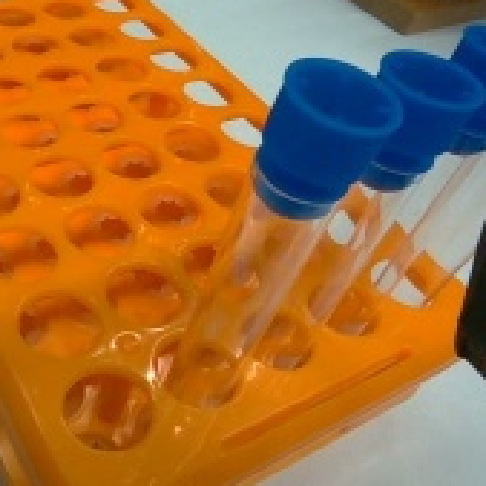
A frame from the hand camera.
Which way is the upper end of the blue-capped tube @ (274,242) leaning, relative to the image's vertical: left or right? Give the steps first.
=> Ends: upper (355,68); lower (196,408)
Result: right
